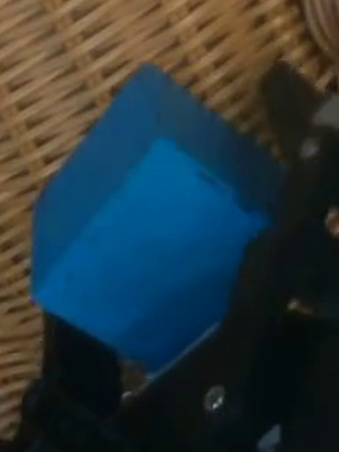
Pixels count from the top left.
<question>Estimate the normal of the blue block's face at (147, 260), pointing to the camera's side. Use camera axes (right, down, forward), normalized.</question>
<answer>x=0.03, y=0.45, z=-0.89</answer>
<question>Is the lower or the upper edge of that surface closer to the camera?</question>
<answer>Upper.</answer>
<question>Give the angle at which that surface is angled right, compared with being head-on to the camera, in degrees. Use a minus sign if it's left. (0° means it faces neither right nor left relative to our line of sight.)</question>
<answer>1</answer>
